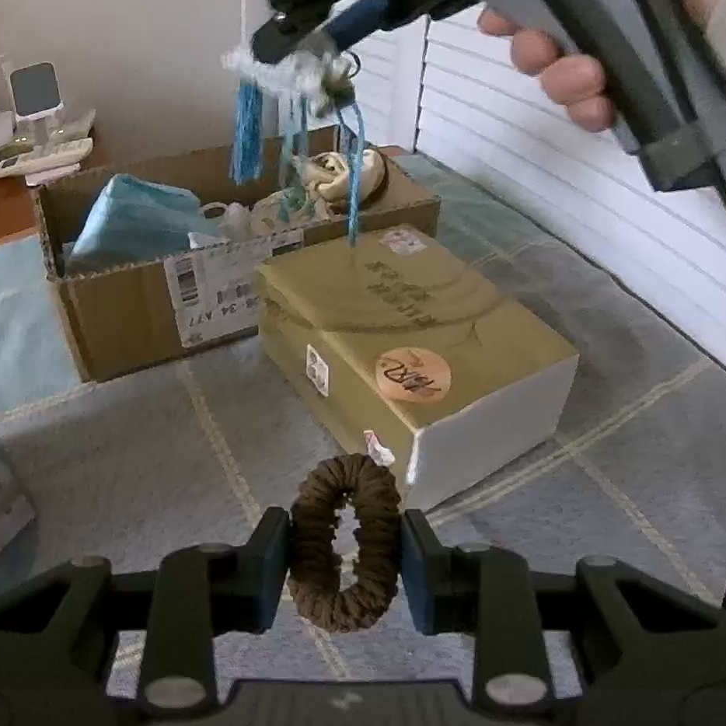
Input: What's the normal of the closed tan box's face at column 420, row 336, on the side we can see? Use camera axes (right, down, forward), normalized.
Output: x=0.05, y=-0.74, z=-0.68
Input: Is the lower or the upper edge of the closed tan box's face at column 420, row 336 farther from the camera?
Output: Upper
